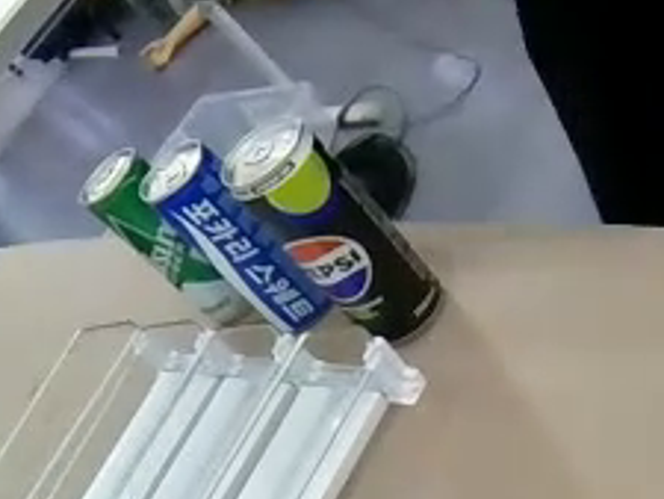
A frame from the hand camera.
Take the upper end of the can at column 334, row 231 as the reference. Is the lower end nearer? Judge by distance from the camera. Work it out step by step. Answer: Ends: lower column 417, row 330; upper column 246, row 136
Axis, upper to lower (right, down, forward): [0.58, 0.67, 0.47]
Result: no
